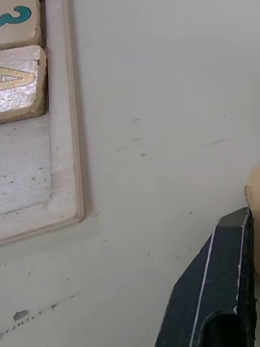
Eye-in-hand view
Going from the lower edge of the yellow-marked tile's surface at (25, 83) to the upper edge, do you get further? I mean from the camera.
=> Yep.
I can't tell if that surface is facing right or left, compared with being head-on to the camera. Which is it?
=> Left.
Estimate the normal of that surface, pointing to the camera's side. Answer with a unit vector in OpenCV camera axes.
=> (-0.35, -0.46, -0.82)
